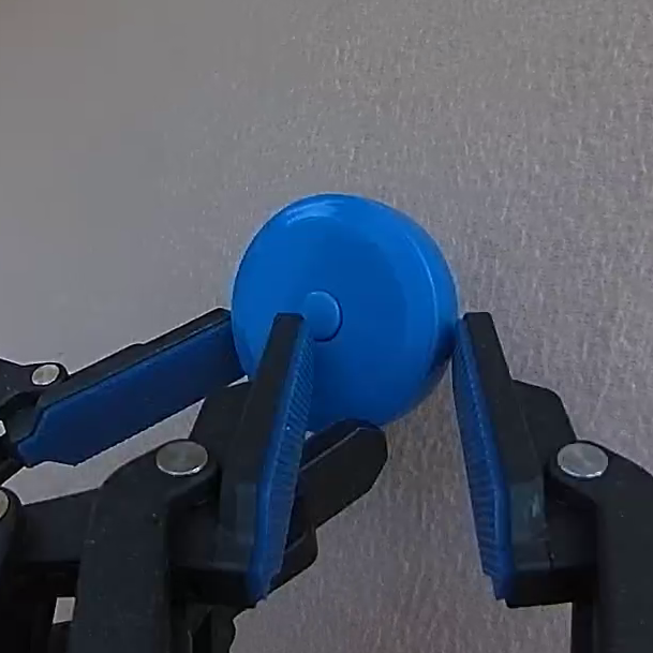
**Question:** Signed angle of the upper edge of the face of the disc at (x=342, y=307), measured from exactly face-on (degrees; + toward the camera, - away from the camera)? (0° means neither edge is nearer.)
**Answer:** 4

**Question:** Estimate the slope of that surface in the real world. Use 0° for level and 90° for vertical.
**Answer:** 10°

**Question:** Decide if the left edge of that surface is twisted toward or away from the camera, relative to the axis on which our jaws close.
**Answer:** away

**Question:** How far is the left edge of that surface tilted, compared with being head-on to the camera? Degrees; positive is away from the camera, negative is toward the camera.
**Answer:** 27

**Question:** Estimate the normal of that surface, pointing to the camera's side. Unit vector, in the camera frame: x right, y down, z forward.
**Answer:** x=-0.48, y=0.09, z=-0.87

